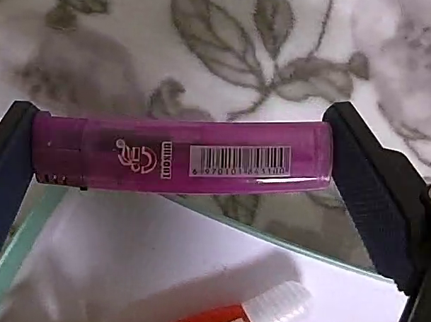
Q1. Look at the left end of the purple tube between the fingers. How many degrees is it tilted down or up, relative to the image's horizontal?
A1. 1° up

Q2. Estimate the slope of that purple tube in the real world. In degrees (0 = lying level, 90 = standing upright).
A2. 0°

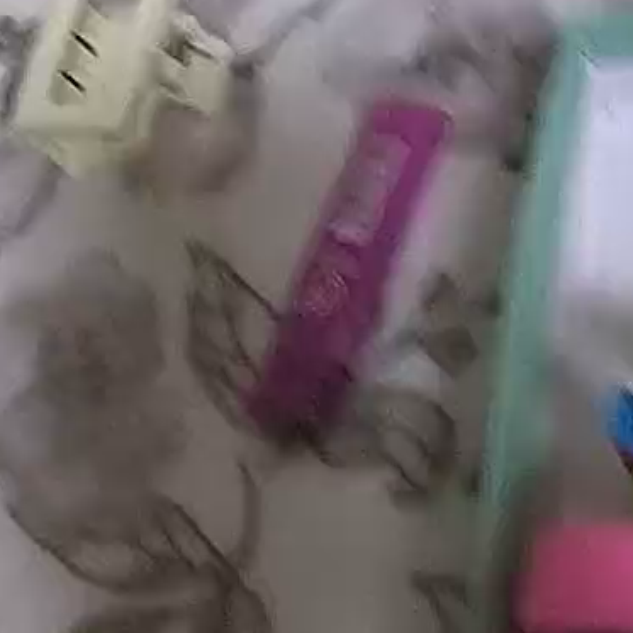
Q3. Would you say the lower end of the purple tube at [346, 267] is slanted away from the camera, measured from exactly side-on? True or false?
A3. false

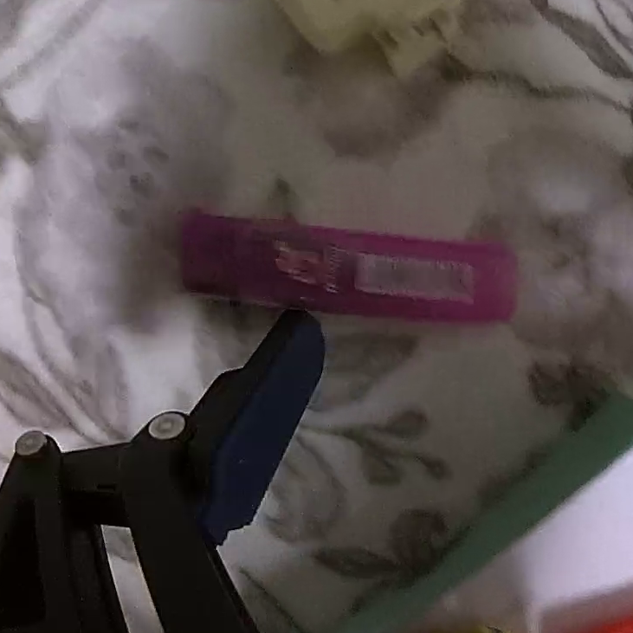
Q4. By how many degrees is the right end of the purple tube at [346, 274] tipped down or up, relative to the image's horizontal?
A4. 8° down

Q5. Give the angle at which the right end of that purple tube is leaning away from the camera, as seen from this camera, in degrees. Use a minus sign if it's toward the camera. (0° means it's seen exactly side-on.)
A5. 0

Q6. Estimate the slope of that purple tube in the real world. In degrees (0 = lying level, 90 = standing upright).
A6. 1°

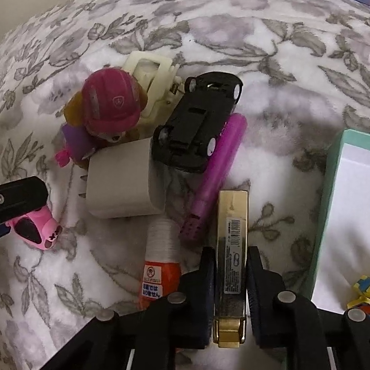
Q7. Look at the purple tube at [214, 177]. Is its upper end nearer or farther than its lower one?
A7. farther

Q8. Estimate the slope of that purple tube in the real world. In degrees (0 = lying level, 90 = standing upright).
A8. 0°

